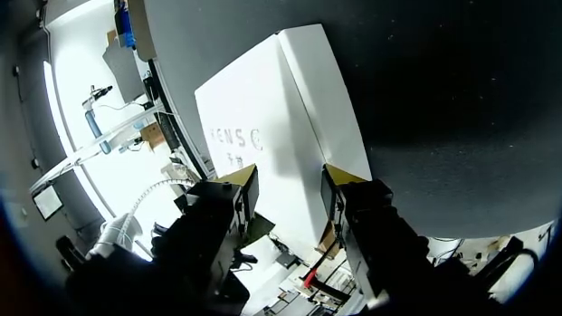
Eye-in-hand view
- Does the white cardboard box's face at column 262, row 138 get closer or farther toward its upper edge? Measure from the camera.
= closer
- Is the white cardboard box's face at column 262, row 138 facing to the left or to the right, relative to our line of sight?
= left
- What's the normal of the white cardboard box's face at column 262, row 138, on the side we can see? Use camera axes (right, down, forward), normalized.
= [-0.73, 0.40, -0.56]
